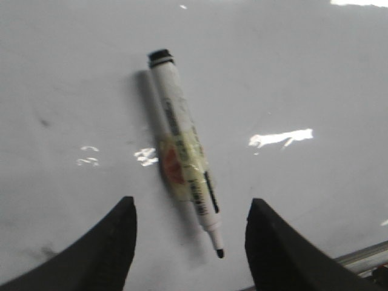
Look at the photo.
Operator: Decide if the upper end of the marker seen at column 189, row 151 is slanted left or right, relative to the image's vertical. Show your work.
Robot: Ends: upper column 158, row 50; lower column 221, row 257
Result: left
